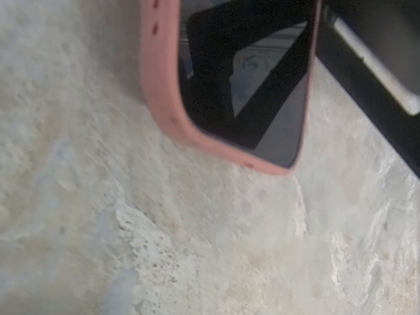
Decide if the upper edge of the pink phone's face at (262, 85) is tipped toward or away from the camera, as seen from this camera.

away from the camera

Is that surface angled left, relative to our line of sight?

no

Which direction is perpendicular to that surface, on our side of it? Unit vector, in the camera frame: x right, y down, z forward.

x=0.61, y=-0.10, z=-0.79

